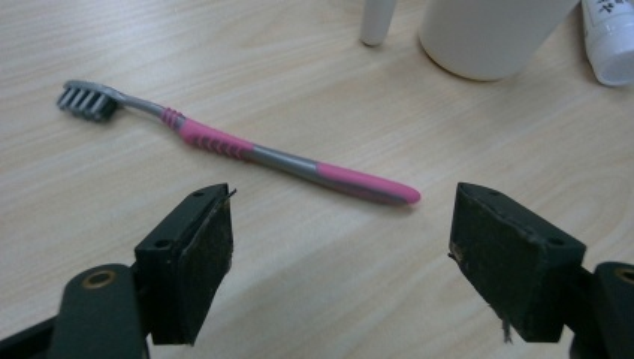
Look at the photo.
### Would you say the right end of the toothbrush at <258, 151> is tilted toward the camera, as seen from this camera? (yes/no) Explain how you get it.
Ends: right <416, 207>; left <63, 82>
Axis, left to right (right, down, forward): (0.94, 0.33, -0.11)
Result: yes

